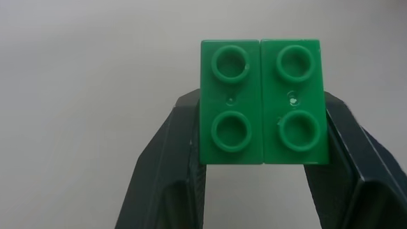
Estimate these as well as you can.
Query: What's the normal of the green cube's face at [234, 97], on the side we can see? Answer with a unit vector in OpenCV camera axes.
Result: (-0.12, -0.06, -0.99)
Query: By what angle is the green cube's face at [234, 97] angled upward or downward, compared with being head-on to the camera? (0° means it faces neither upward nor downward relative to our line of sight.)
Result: Up by 7°.
